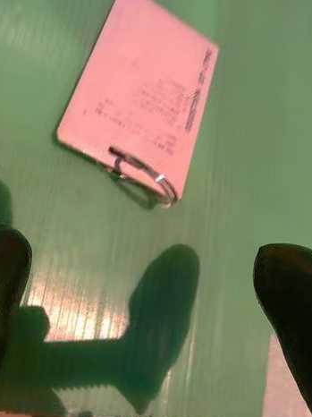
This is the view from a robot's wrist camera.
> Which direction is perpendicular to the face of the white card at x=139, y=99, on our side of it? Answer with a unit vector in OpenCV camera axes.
x=0.50, y=-0.20, z=-0.84
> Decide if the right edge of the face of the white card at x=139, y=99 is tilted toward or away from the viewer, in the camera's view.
away from the viewer
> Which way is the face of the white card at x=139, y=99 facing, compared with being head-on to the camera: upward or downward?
upward
